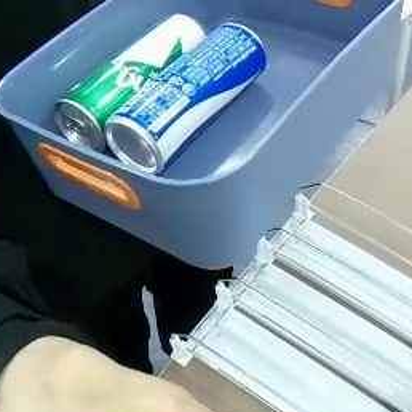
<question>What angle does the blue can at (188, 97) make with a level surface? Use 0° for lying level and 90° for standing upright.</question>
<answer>1°</answer>
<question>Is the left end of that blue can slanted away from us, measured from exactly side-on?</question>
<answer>no</answer>
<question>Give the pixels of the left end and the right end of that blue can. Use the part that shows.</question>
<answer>(122, 160) and (257, 37)</answer>
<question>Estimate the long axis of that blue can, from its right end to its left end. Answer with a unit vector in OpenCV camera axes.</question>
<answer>x=-0.61, y=0.68, z=-0.42</answer>
